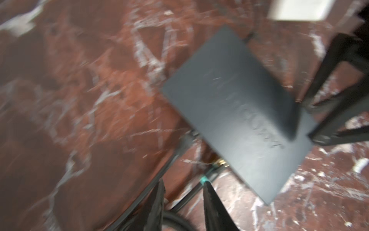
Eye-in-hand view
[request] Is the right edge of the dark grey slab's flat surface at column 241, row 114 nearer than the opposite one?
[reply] No.
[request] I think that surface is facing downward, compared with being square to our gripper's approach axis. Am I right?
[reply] No.
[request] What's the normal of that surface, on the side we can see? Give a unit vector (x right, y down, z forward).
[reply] (0.10, -0.08, -0.99)
